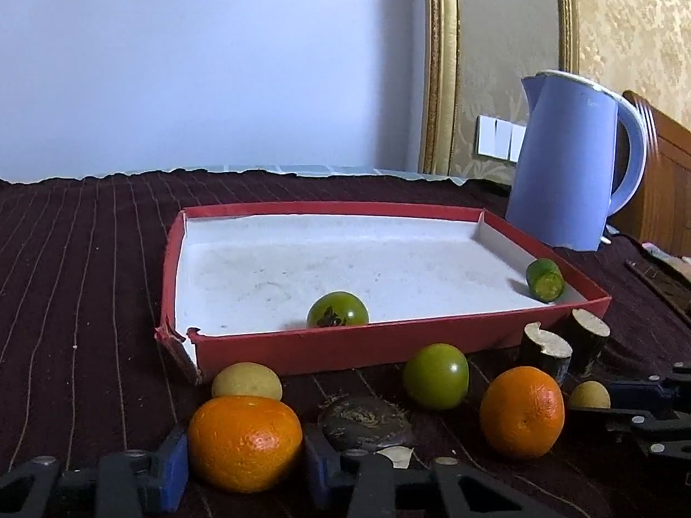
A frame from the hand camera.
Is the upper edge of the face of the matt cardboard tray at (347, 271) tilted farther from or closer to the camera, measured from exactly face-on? Farther from the camera.
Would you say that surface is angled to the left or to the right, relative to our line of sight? To the right.
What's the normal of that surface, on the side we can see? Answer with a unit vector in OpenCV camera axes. x=0.12, y=-0.90, z=-0.41
